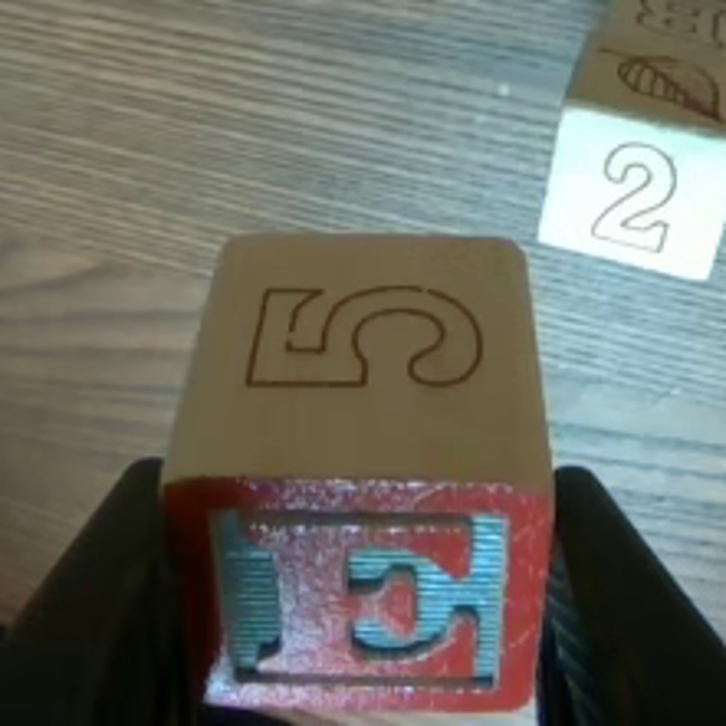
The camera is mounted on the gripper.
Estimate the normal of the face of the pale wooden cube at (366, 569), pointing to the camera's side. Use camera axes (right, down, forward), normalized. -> x=-0.05, y=0.60, z=-0.80
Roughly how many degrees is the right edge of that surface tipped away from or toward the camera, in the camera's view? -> Toward by 3 degrees
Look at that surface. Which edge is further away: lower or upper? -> Lower
